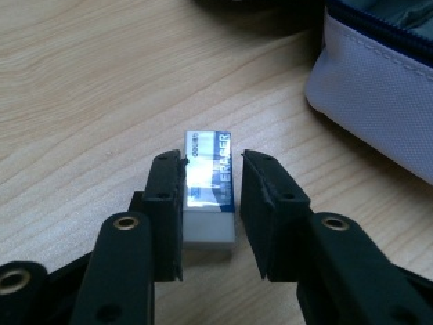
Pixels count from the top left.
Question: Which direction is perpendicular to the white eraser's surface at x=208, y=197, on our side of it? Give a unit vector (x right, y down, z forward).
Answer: (0.06, -0.49, -0.87)

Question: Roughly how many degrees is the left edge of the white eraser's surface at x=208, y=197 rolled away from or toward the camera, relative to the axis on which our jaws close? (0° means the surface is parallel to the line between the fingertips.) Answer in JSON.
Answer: {"direction": "away", "degrees": 2}

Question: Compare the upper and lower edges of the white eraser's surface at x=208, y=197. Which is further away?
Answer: Upper

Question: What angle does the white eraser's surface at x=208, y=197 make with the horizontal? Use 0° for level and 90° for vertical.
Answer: 2 degrees

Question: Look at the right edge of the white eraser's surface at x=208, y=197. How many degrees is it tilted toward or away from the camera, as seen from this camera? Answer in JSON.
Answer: {"direction": "away", "degrees": 2}

